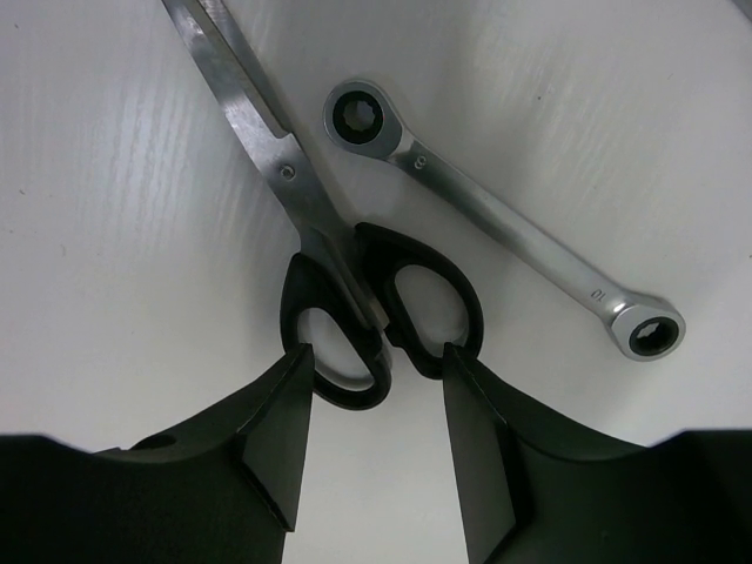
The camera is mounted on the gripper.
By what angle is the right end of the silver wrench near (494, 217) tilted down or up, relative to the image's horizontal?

down by 36°

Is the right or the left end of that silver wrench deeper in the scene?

the right end

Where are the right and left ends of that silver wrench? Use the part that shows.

(672, 350) and (328, 96)

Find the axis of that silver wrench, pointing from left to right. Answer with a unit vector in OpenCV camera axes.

[0.82, 0.52, 0.24]

